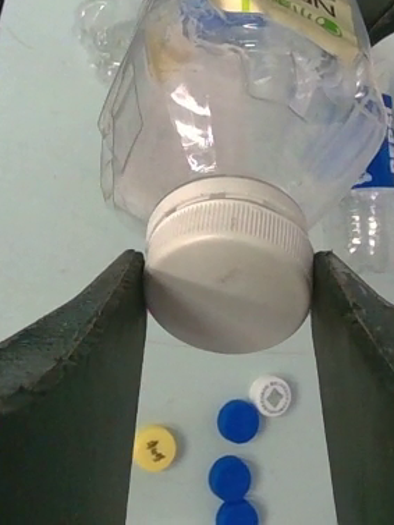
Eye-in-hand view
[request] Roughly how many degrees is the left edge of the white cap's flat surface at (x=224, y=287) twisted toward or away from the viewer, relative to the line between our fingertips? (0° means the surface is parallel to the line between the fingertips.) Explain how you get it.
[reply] Normal (right, down, forward): x=-0.08, y=0.58, z=-0.81
Line between the fingertips: x=1.00, y=-0.01, z=-0.07
Result: Away by 1 degree
